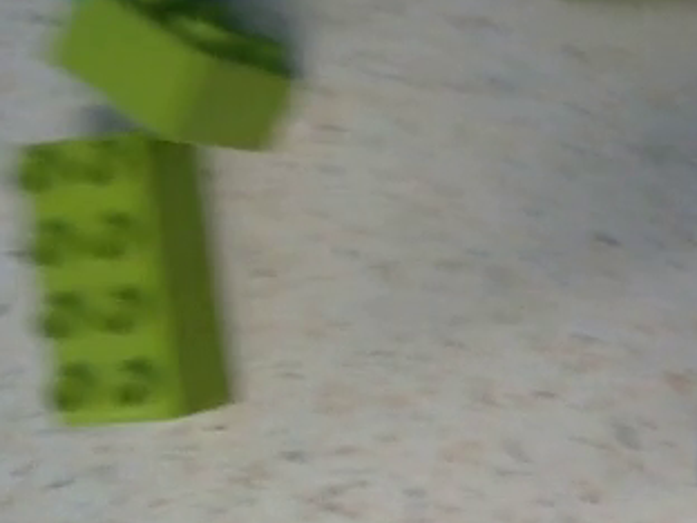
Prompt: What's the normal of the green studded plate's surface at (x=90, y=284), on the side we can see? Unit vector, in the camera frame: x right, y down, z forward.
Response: (-0.52, 0.03, -0.85)

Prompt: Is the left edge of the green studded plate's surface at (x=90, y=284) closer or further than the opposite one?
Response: Further

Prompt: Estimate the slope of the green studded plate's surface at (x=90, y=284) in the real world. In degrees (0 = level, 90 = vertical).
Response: 2 degrees

